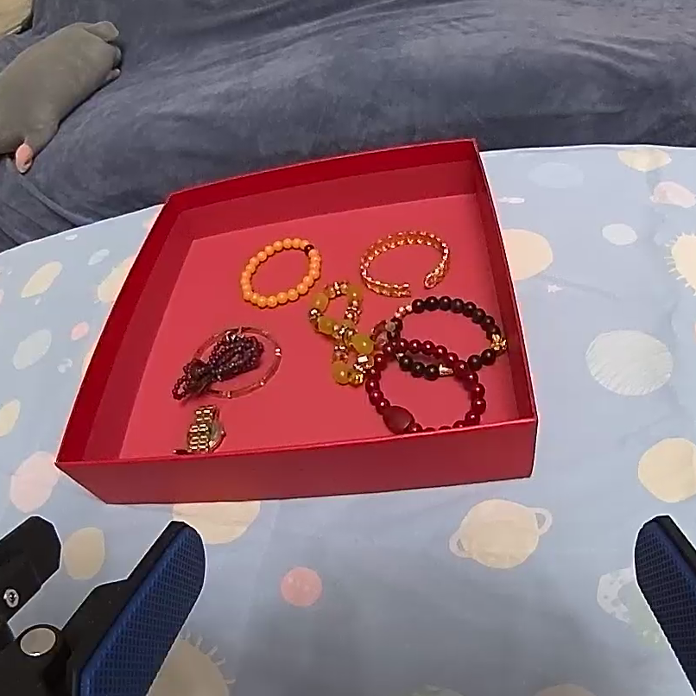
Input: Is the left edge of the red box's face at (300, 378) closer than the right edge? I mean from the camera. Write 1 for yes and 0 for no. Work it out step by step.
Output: Normal (right, down, forward): x=-0.24, y=-0.64, z=-0.73
Result: 0
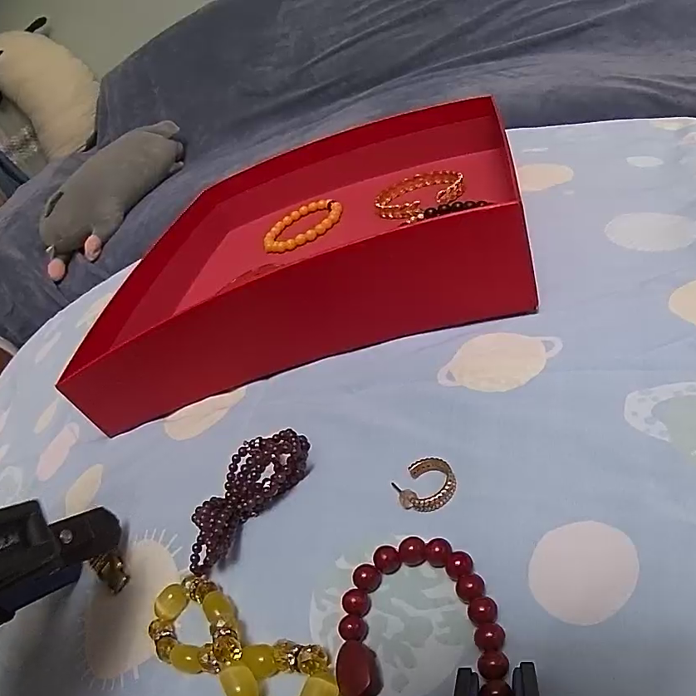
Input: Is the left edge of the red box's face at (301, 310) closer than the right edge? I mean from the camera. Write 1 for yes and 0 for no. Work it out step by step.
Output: Normal (right, down, forward): x=-0.11, y=0.65, z=-0.75
Result: 0
